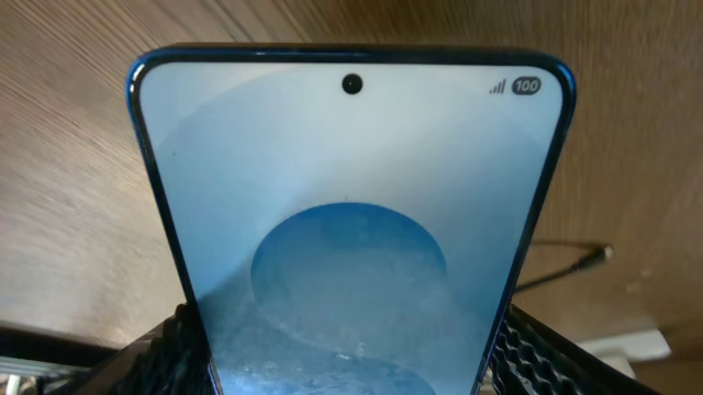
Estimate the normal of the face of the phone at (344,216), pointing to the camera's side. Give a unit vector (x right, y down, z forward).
x=0.00, y=0.46, z=-0.89
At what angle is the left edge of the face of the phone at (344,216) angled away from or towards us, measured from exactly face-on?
Away by 1°
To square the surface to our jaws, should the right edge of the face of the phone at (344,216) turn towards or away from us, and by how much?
0°
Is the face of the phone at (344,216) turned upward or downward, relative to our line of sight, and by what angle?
Down by 30°
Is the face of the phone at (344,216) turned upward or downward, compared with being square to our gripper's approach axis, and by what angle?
Down by 1°
